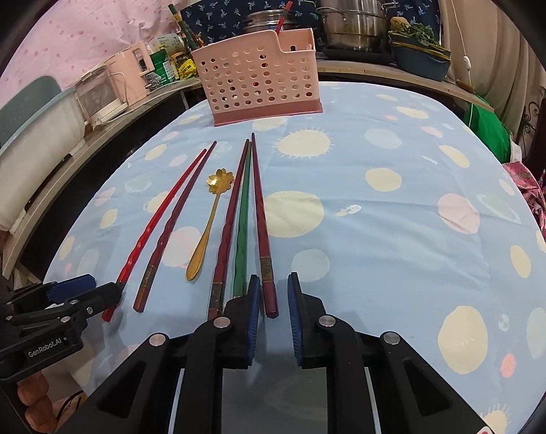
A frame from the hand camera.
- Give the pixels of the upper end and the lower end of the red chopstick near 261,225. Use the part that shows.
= 252,133 and 272,318
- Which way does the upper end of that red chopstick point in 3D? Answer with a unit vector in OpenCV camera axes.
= x=-0.12, y=-0.72, z=0.69
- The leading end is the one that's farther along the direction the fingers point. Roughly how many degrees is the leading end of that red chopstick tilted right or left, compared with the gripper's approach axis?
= Left by 8 degrees
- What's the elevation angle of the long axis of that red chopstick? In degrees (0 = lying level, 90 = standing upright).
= 0 degrees
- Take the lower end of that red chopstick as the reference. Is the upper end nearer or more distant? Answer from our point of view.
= More distant
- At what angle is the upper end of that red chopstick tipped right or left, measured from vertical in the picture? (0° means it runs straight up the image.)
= Left by 6 degrees
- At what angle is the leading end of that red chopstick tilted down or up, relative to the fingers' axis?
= Up by 35 degrees
